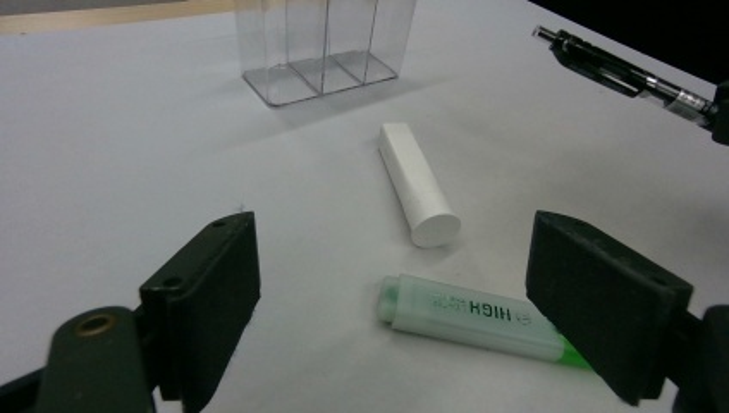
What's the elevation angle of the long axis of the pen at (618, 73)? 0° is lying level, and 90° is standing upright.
9 degrees.
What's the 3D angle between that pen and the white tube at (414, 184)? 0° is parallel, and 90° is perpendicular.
56 degrees.
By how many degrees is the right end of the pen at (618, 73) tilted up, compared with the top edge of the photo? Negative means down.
-26
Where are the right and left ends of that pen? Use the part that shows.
(719, 121) and (533, 32)
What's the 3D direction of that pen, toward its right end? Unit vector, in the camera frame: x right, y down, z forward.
x=0.87, y=0.48, z=-0.09
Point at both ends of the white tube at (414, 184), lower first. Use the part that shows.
(440, 245) and (388, 122)
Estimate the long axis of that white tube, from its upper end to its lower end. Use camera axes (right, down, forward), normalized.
x=0.19, y=0.71, z=-0.68
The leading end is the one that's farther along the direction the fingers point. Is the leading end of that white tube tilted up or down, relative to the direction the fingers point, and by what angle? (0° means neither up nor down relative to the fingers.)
Up by 29 degrees.
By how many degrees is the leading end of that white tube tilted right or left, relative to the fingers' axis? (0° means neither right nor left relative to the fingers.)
Left by 13 degrees.
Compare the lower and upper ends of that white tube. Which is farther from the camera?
Upper.
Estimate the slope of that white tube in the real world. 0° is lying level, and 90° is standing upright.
1 degree.
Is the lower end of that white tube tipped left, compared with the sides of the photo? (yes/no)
No.
